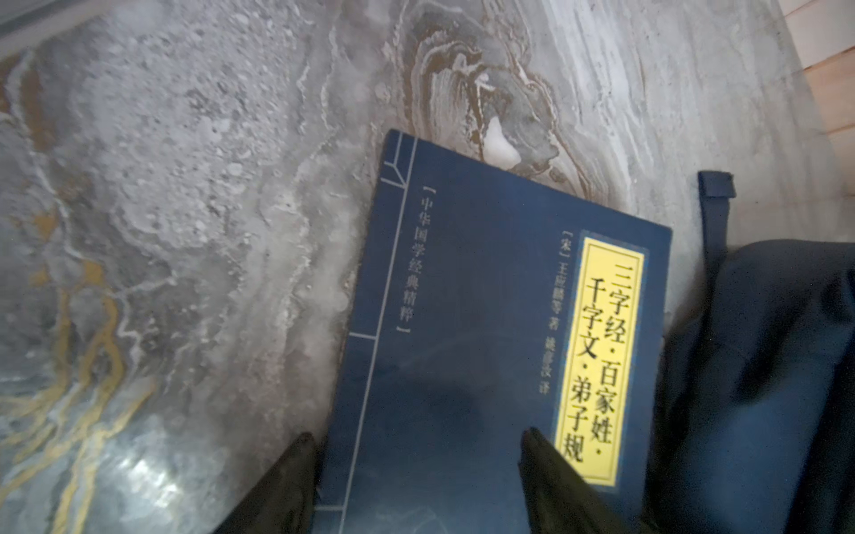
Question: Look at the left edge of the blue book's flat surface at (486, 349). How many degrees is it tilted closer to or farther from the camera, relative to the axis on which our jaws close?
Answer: 16 degrees closer to the camera

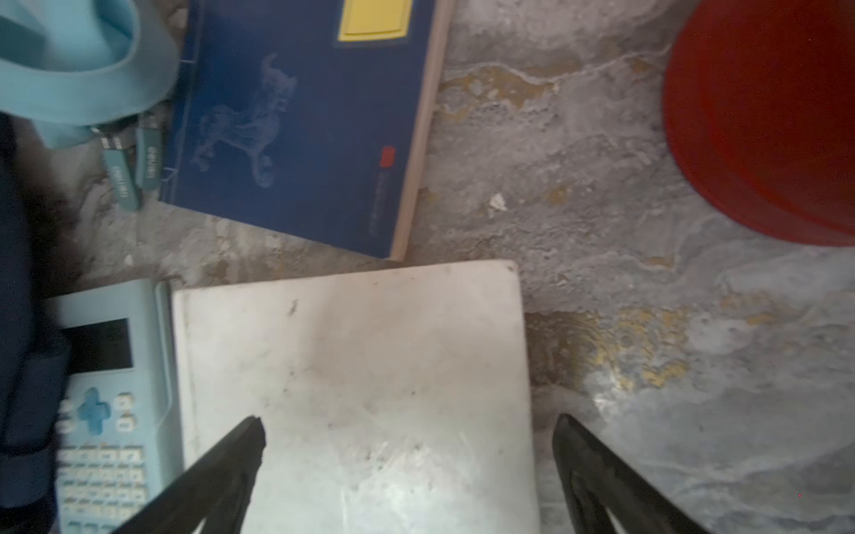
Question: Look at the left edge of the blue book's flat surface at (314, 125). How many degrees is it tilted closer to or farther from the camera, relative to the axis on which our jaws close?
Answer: 21 degrees farther from the camera

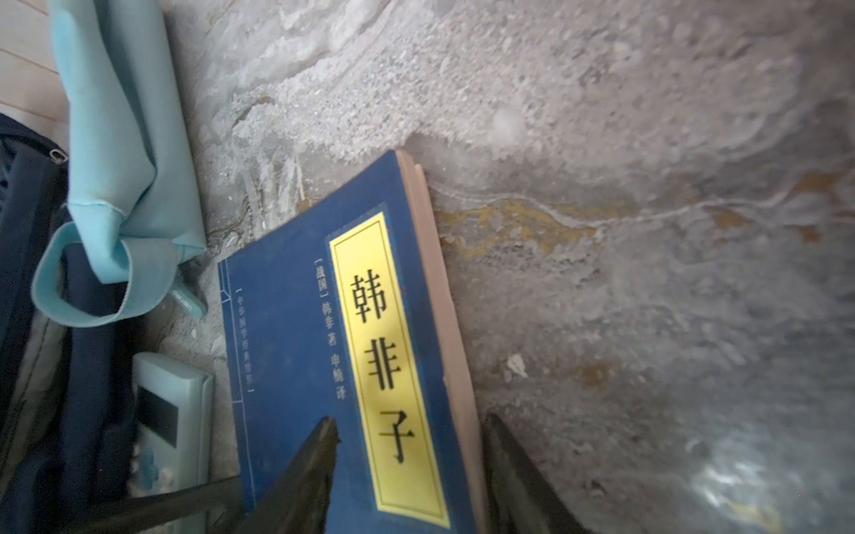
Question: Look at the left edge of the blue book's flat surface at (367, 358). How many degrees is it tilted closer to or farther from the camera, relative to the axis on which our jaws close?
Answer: 35 degrees farther from the camera

